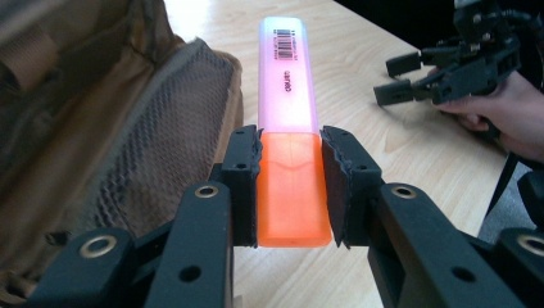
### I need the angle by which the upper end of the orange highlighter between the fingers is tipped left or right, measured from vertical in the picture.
3 degrees left

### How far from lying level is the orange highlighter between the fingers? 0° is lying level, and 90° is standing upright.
10 degrees

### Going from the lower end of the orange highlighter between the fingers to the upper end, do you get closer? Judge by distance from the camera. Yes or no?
no

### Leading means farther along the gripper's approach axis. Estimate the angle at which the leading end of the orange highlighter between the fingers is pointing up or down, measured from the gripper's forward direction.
41 degrees up

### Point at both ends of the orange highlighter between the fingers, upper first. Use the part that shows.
(282, 16) and (295, 247)

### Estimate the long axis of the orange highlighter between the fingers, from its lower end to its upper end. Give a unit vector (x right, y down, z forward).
(-0.02, -0.86, 0.52)

